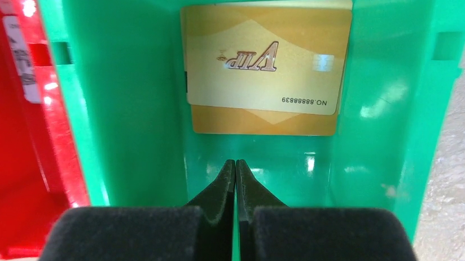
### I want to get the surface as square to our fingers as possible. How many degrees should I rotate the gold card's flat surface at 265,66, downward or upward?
turn it downward by 31°

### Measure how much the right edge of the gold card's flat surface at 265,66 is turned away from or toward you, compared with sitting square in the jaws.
toward me by 7°

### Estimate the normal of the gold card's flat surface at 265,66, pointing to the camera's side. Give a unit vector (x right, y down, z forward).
[-0.14, 0.31, -0.94]

